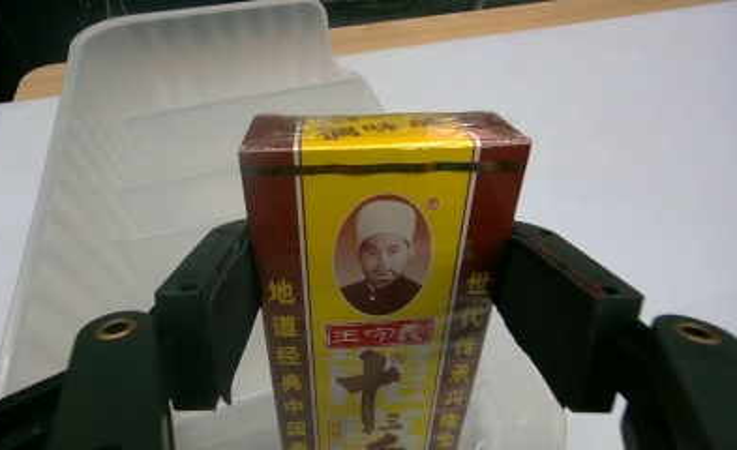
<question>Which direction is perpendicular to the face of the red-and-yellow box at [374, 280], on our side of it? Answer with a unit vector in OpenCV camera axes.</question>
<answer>[0.10, 0.41, -0.91]</answer>
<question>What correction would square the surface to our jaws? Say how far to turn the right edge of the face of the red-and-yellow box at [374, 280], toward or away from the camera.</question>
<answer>Turn it toward the camera by 2°.</answer>
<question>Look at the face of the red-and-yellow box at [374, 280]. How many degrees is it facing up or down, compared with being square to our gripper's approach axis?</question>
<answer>Down by 7°.</answer>
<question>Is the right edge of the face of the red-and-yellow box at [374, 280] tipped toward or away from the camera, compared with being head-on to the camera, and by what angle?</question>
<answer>Away from the camera by 7°.</answer>
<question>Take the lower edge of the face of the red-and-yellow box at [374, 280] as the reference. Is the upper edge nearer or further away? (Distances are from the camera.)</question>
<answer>Nearer.</answer>
